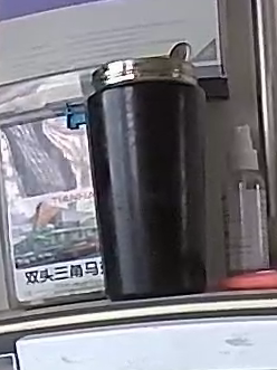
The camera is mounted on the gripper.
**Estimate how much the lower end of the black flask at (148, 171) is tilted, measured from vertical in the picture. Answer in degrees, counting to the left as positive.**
-4

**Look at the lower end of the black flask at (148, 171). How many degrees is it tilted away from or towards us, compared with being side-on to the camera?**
8 degrees towards

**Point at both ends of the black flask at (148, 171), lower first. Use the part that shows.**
(157, 298) and (140, 45)

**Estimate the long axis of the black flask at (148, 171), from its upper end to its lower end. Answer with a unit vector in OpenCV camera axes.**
[0.08, 0.99, -0.11]

